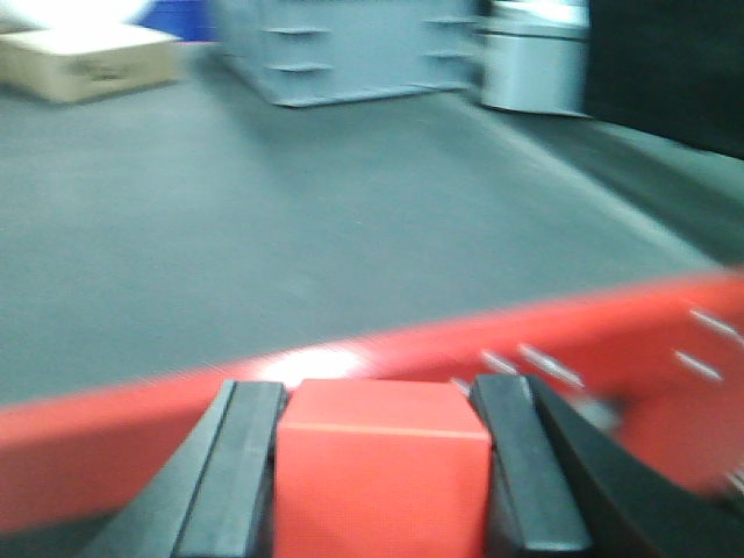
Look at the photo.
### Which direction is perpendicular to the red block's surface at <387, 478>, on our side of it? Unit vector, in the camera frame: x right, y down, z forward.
x=-0.03, y=0.10, z=-0.99

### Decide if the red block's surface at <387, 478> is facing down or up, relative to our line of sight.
down

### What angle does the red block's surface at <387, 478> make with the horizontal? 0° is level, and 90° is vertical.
62°

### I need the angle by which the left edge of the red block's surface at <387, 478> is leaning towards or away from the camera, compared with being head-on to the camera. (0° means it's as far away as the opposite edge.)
0°

